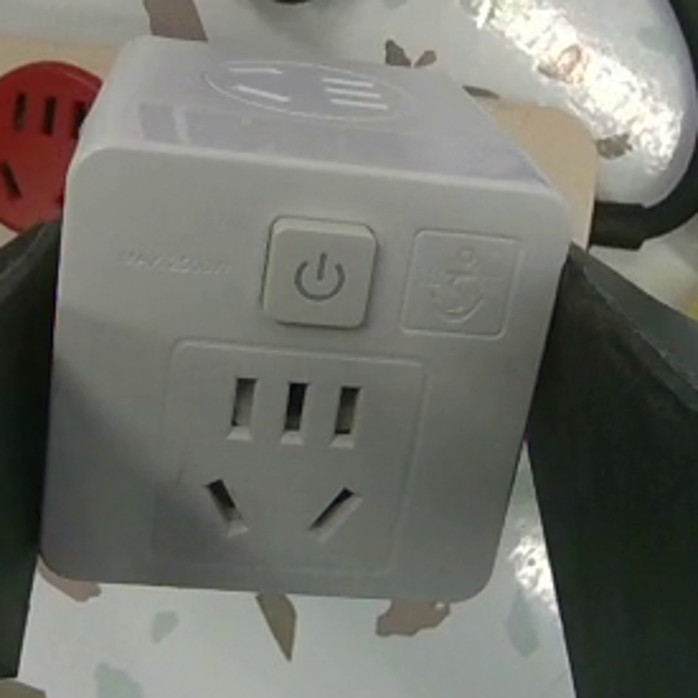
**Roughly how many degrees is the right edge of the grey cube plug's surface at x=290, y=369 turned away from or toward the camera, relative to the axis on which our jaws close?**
4° away from the camera

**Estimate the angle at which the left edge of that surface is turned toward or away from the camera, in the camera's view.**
3° toward the camera

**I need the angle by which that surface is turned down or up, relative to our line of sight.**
21° down

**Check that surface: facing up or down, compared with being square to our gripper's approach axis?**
Up

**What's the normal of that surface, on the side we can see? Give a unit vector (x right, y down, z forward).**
x=0.10, y=0.34, z=-0.94

